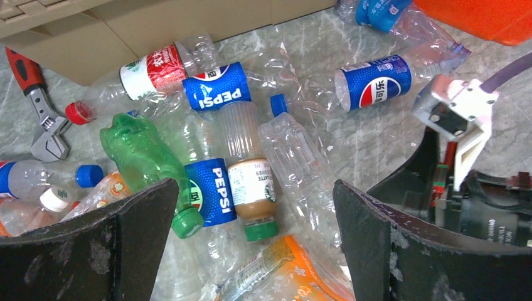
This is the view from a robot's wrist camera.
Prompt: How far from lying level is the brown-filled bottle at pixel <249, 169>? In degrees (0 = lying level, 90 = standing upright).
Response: 1°.

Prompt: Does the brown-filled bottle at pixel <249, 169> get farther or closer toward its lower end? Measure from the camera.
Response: Closer.

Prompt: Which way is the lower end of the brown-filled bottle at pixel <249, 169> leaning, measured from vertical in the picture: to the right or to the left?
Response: Right.

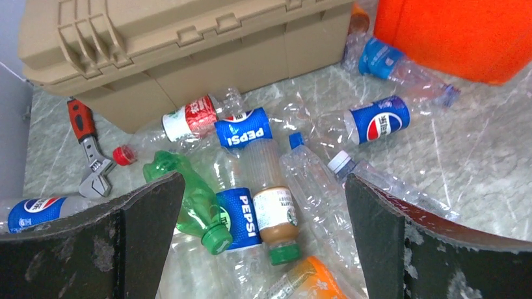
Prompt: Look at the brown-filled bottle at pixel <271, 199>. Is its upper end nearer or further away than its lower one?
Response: Further away.

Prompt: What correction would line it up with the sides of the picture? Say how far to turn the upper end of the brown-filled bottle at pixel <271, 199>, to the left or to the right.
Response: Turn it 14° right.

